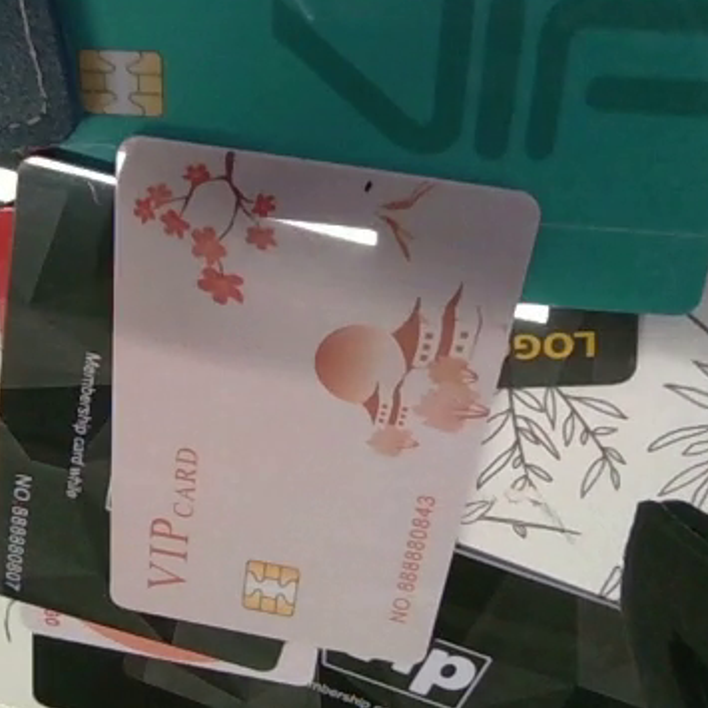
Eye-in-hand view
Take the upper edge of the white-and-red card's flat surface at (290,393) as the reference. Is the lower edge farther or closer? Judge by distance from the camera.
farther
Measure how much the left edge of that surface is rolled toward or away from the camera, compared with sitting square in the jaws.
away from the camera by 7 degrees
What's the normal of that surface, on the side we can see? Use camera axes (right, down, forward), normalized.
[-0.07, 0.53, -0.84]
